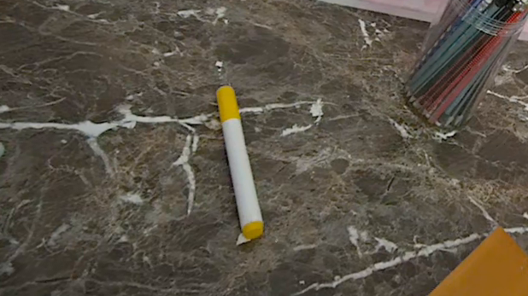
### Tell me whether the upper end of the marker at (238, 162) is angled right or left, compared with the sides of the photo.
left

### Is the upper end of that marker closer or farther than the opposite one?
farther

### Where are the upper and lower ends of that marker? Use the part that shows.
(223, 86) and (254, 239)

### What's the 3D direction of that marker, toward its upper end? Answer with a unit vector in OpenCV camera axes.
[-0.21, -0.80, 0.56]

